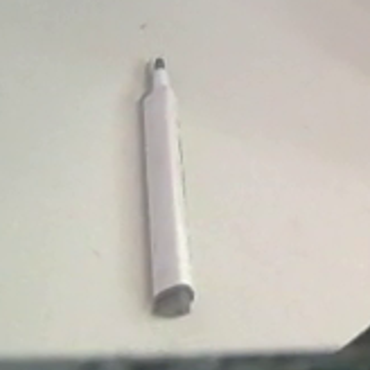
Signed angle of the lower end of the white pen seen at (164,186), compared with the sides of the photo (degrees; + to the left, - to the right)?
-4
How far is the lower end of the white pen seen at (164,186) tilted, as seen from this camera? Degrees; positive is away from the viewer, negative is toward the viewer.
-36
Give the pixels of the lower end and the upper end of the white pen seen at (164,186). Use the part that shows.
(174,316) and (156,59)
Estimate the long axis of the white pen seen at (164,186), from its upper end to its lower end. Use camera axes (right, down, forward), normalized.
x=0.08, y=0.81, z=-0.58
